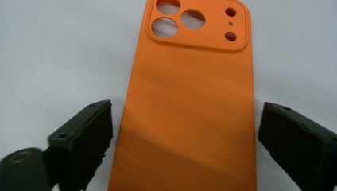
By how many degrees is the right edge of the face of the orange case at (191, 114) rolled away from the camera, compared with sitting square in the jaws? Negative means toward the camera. 2
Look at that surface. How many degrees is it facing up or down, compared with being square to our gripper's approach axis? 34° up
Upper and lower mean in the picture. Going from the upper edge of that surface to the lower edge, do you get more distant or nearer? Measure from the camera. Nearer
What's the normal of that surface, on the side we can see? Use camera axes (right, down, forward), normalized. [0.05, -0.28, -0.96]
